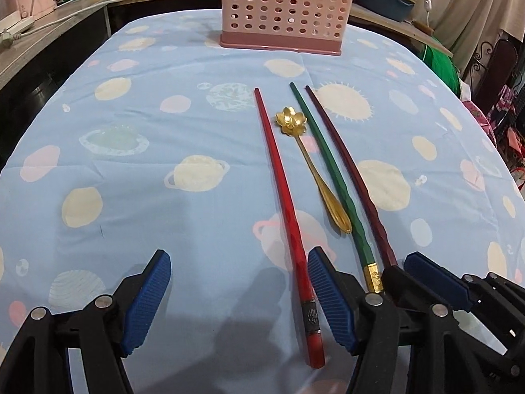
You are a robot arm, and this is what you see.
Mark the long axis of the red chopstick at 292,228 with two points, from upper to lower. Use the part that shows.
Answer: 255,88 and 318,368
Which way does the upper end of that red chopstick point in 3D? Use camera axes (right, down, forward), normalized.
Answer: (-0.16, -0.83, 0.53)
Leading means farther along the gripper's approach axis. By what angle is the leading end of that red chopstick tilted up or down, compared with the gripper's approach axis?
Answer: Up by 39°.
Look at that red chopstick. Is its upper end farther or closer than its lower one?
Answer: Farther.
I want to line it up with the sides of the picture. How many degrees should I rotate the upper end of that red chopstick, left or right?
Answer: Turn it right by 13°.
